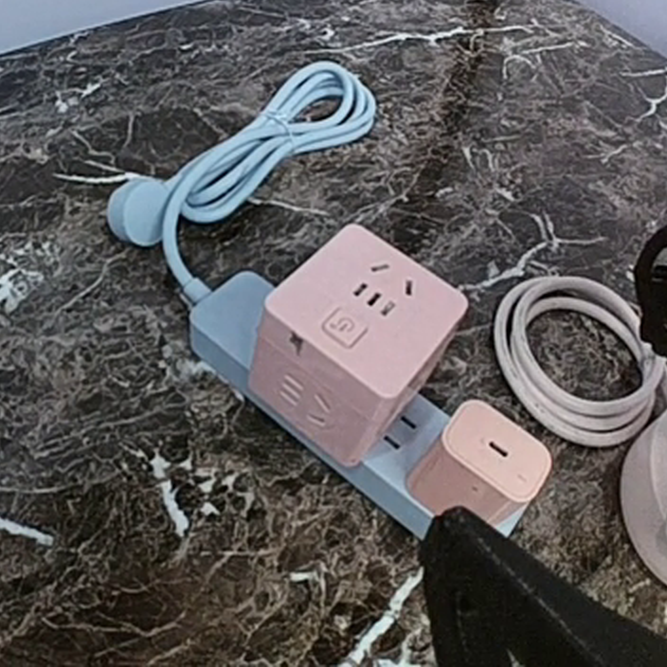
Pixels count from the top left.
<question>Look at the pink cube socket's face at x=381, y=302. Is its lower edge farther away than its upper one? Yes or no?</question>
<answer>No.</answer>
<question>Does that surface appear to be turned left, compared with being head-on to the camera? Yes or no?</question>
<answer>No.</answer>
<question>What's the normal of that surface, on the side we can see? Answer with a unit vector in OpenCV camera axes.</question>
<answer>[0.20, -0.56, -0.80]</answer>
